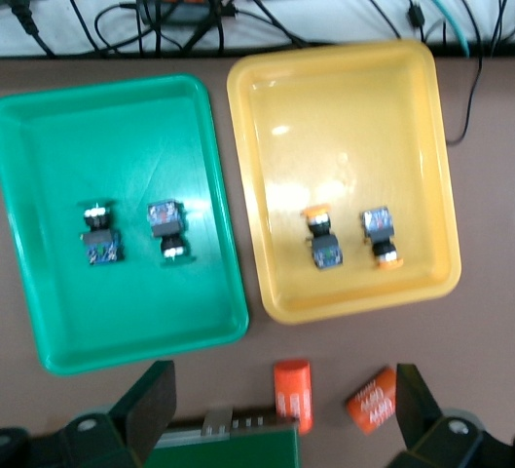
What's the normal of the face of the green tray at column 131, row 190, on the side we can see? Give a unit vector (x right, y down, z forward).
x=-0.04, y=0.03, z=-1.00
